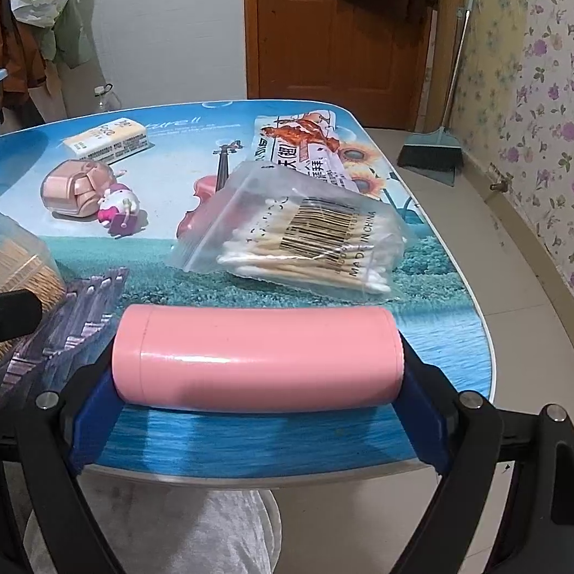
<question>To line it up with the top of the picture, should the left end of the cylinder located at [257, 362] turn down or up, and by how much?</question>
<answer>Turn it 1 degree down</answer>
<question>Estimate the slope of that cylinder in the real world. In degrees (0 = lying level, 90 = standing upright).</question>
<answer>2 degrees</answer>
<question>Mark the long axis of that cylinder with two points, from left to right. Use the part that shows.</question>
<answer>[112, 350] and [403, 358]</answer>
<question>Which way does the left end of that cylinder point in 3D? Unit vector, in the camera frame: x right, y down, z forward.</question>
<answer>[-1.00, -0.02, -0.10]</answer>
